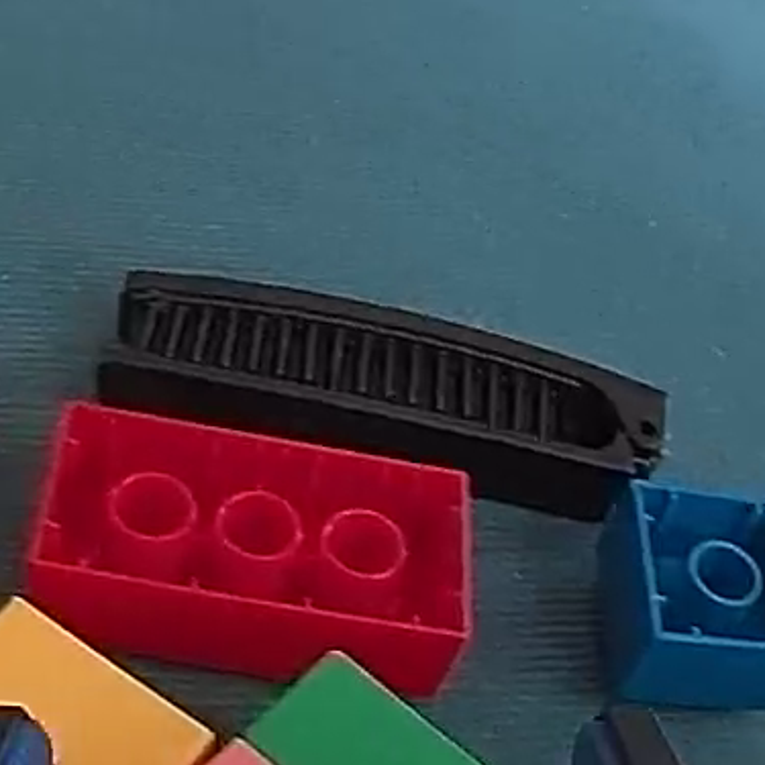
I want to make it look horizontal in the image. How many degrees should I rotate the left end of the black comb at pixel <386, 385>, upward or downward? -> Turn it down by 14 degrees
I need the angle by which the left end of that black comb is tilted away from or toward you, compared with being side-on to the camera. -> Toward by 6 degrees
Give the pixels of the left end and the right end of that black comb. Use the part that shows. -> <110, 317> and <662, 455>
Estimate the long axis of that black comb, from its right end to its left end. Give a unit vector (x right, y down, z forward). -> [-0.97, -0.24, -0.10]
